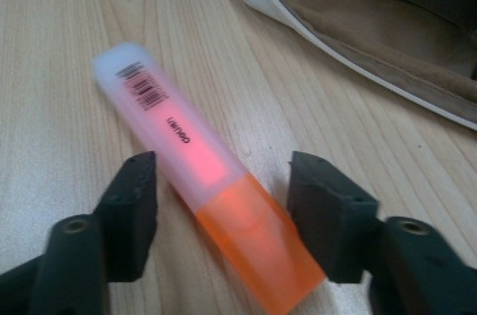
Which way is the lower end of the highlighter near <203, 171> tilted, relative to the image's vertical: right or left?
Right
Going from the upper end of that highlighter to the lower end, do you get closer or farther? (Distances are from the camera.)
Closer
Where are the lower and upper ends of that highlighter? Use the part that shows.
<303, 300> and <108, 47>
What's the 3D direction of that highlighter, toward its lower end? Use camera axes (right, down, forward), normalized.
(0.62, 0.75, -0.23)
